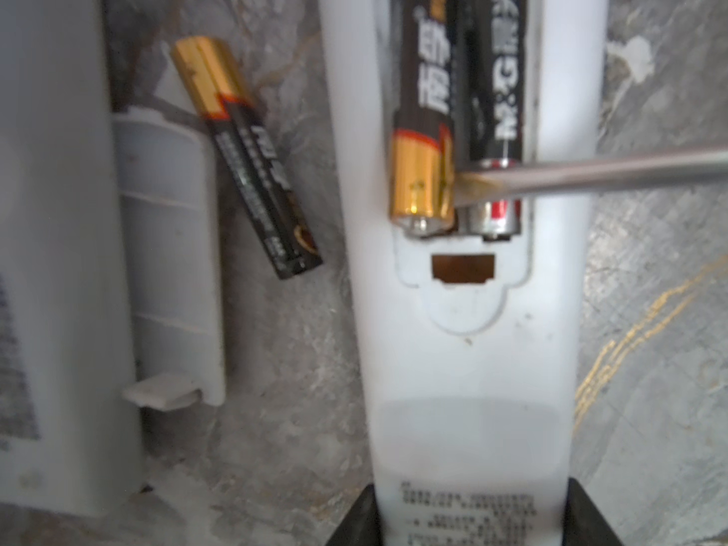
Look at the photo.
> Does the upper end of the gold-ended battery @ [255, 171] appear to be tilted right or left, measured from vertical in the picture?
Left.
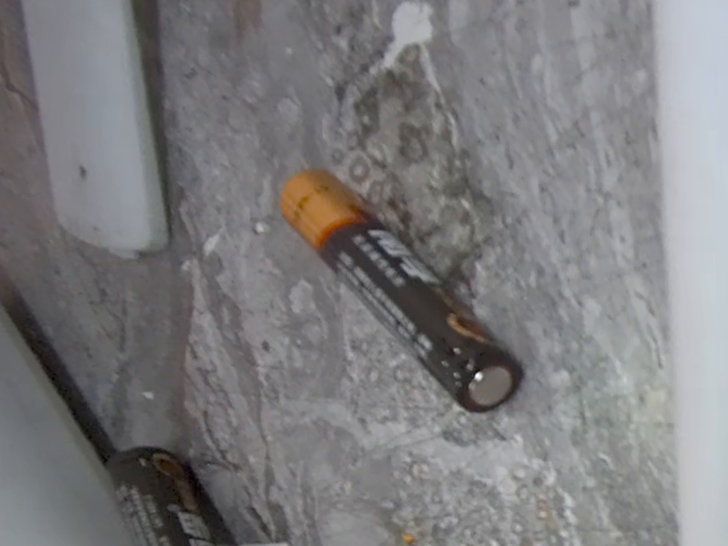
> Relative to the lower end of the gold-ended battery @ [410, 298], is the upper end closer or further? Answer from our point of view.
Further.
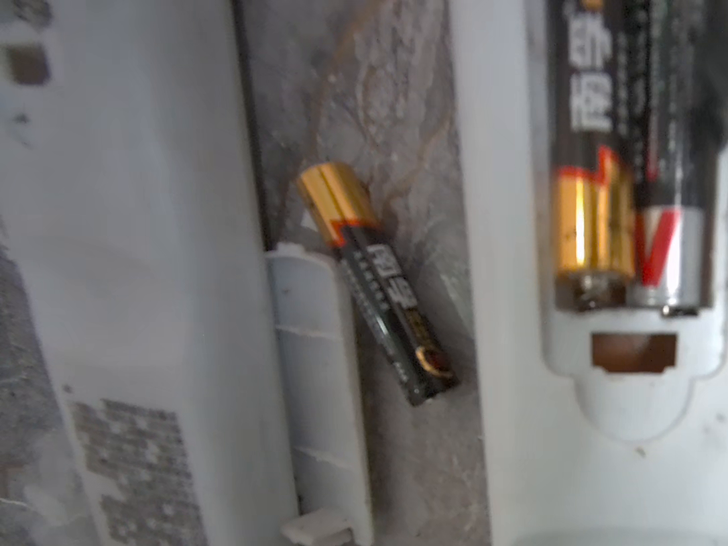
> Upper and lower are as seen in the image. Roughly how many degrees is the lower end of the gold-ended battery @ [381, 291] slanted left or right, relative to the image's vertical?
Right by 27 degrees.
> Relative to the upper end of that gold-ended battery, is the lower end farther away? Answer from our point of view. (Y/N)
N
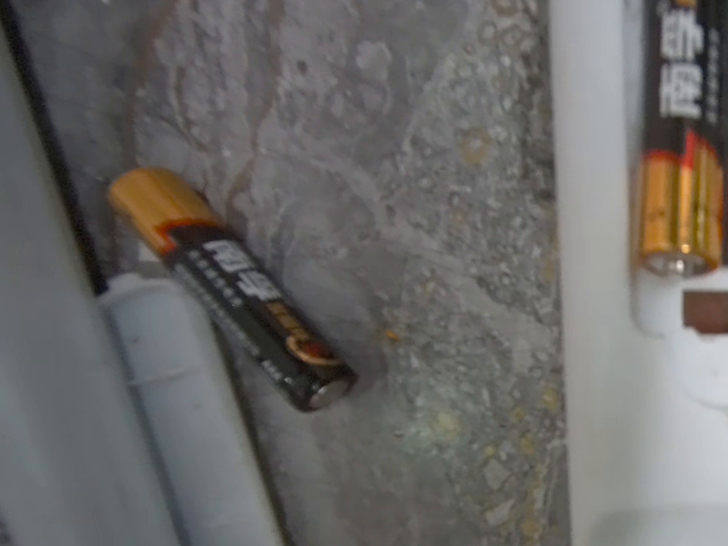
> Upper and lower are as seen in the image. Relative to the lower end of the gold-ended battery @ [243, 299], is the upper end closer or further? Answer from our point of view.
Further.
